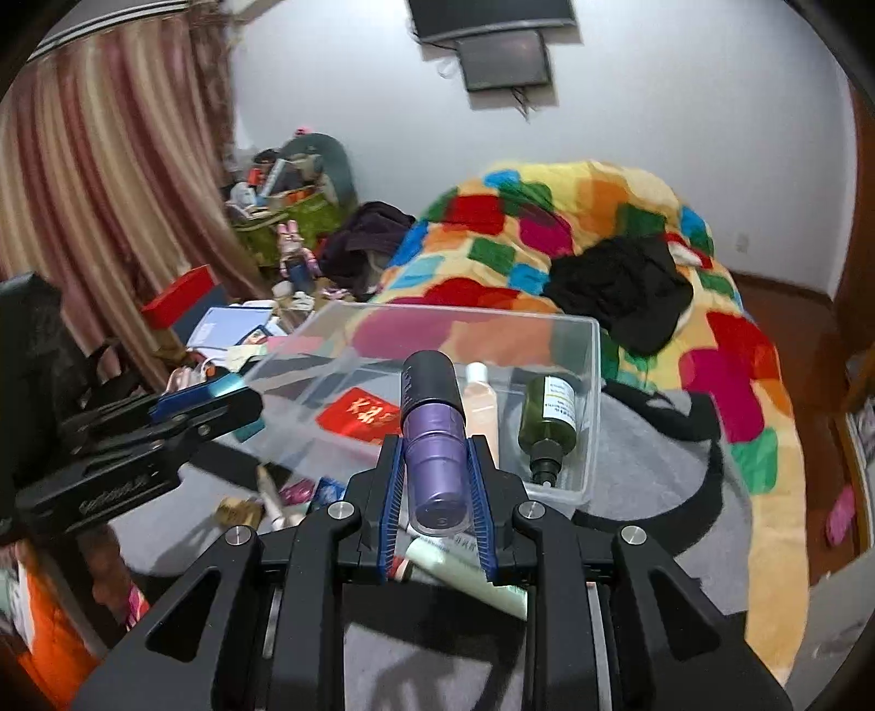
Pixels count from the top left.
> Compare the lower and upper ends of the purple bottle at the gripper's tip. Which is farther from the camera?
Upper.
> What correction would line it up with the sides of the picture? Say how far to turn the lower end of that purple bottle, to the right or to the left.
Turn it 6° left.
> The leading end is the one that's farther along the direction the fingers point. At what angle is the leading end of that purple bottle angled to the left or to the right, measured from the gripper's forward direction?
5° left.
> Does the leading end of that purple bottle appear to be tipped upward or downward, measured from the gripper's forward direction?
Up.
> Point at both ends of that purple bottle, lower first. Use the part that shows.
(442, 536) and (424, 351)
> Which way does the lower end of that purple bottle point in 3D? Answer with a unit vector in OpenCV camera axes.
(0.09, 0.68, -0.73)
